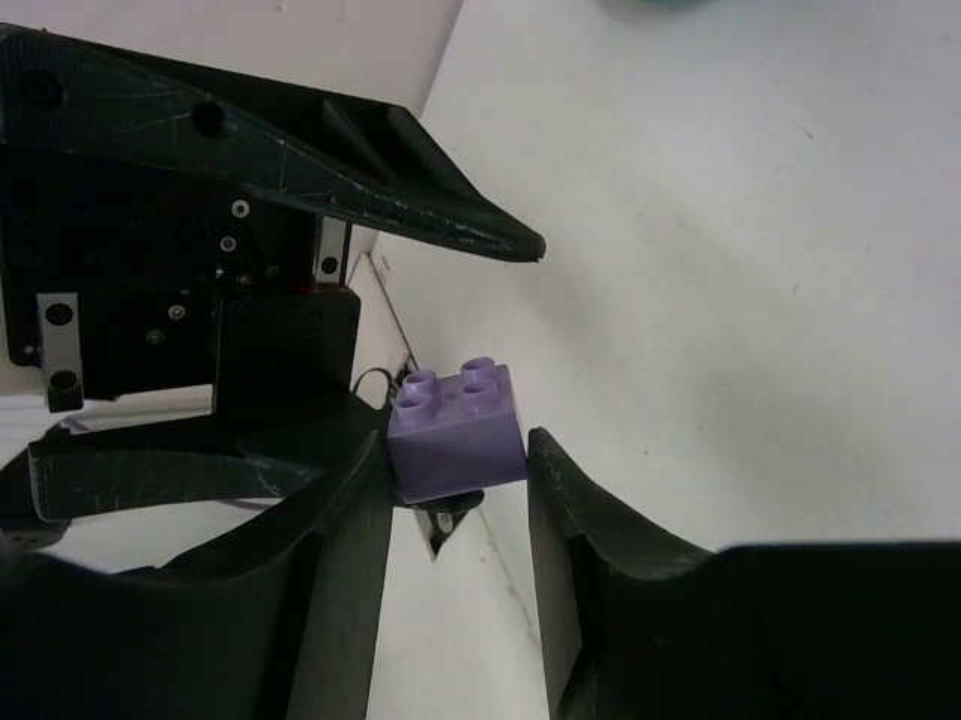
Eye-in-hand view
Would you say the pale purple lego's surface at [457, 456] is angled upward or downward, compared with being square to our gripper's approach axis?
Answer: Upward.
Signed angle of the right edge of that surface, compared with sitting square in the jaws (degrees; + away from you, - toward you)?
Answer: 0
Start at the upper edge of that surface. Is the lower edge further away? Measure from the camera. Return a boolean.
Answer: True
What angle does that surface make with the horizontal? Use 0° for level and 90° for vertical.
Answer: 58 degrees.
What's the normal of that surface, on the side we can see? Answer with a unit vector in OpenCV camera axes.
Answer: x=-0.01, y=0.38, z=-0.93
